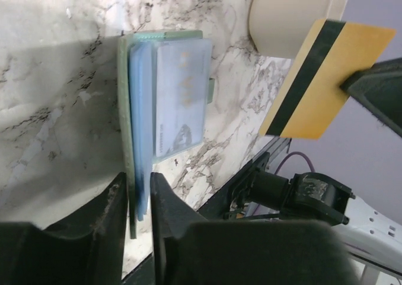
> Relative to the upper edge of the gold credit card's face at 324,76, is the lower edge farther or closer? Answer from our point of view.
farther
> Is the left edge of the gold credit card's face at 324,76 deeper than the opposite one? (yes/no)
no
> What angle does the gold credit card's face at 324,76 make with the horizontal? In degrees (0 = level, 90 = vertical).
55°
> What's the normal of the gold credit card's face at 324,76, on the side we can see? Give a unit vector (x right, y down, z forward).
[0.09, 0.66, -0.75]
